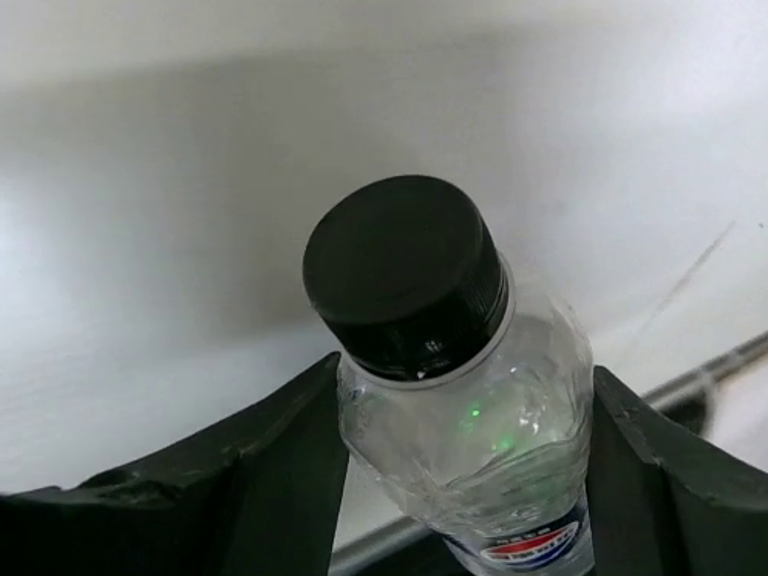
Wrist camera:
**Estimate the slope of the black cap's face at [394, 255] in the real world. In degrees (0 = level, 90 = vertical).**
79 deg

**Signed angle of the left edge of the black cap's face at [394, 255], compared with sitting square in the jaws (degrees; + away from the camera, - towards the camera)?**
5

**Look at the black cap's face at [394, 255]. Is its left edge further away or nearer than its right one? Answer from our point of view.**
further away

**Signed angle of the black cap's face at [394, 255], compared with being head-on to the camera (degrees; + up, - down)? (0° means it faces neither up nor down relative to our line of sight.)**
39

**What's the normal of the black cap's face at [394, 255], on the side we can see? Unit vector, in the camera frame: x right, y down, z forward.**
[-0.23, -0.57, -0.79]

